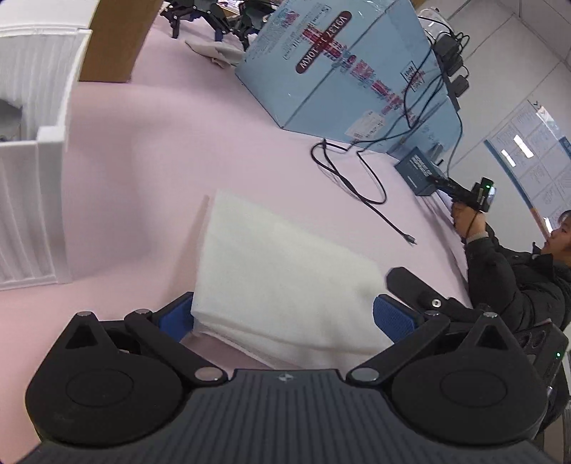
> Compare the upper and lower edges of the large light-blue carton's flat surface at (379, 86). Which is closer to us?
The upper edge.
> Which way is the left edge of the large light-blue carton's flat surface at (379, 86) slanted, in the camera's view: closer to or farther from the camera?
Closer to the camera.
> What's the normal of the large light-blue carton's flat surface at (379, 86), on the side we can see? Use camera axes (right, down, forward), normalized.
(0.52, 0.81, -0.26)
